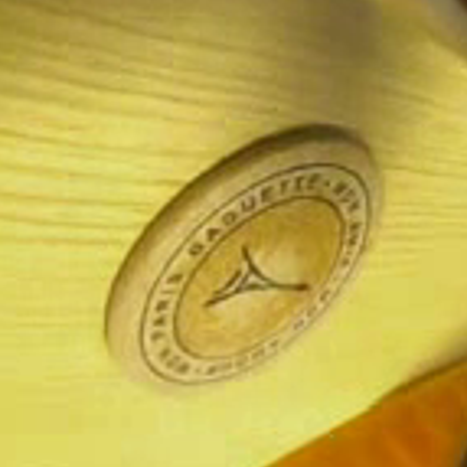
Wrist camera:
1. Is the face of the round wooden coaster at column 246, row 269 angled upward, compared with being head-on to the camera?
no
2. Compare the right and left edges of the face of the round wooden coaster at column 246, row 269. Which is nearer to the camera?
left
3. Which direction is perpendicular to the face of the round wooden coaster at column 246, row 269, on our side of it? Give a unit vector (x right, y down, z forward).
[0.65, 0.55, -0.52]
